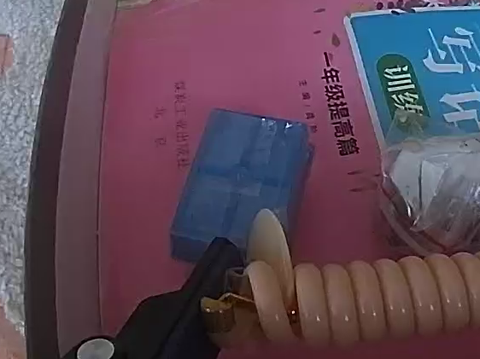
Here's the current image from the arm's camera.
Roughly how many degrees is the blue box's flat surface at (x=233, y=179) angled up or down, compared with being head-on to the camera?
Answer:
31 degrees up.
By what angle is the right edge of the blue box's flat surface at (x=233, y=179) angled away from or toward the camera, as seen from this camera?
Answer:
8 degrees toward.
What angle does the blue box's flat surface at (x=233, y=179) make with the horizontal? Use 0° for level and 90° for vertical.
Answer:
1 degree.
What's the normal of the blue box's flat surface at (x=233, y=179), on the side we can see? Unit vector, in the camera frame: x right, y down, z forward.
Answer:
[-0.11, -0.51, -0.85]
